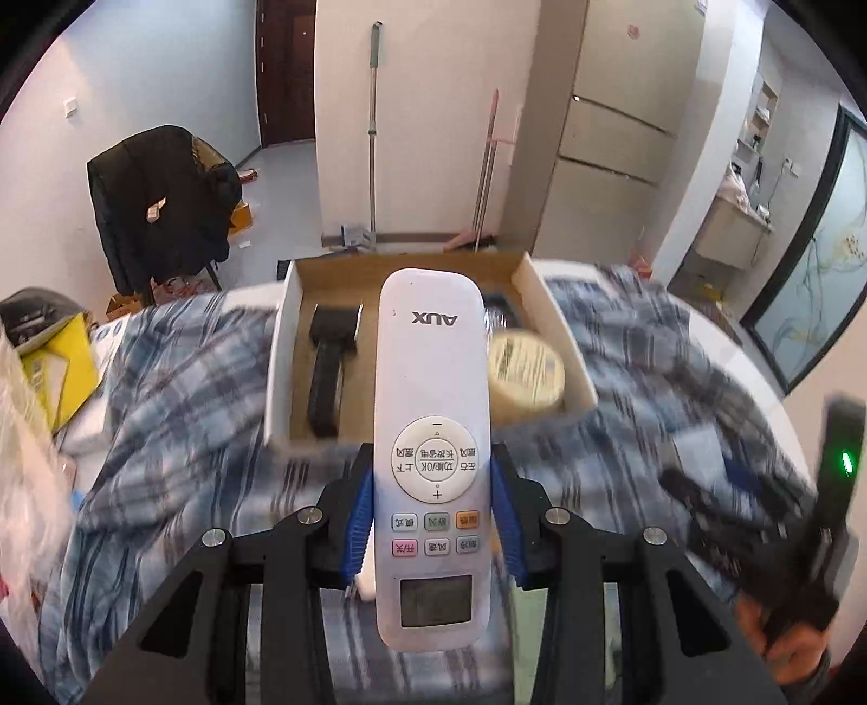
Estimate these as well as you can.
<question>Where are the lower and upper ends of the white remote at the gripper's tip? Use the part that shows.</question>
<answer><433, 651> and <431, 269></answer>
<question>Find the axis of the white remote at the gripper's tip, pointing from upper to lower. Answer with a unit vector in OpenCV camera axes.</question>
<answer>[0.01, 0.94, -0.33]</answer>
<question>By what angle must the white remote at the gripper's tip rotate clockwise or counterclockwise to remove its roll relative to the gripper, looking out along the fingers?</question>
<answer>turn it clockwise by 1 degree</answer>
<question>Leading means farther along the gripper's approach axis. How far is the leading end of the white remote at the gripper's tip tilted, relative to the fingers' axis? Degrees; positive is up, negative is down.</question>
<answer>58</answer>
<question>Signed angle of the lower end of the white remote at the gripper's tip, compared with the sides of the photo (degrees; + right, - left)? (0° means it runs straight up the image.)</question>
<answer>0</answer>
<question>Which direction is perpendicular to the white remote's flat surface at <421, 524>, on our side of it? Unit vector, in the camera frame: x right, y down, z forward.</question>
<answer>[0.15, -0.33, -0.93]</answer>
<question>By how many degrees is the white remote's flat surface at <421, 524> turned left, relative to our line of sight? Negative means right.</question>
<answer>-7</answer>
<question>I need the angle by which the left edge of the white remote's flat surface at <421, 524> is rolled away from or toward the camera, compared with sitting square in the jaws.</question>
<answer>toward by 8 degrees</answer>
